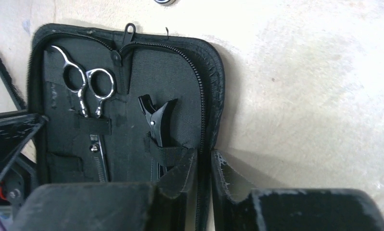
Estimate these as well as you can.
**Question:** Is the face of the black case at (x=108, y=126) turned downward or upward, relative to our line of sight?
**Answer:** Down.

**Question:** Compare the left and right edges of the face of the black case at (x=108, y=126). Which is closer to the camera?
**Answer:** The right edge.

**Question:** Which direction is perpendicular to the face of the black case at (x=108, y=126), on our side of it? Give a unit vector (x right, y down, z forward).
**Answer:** [-0.39, 0.22, -0.89]

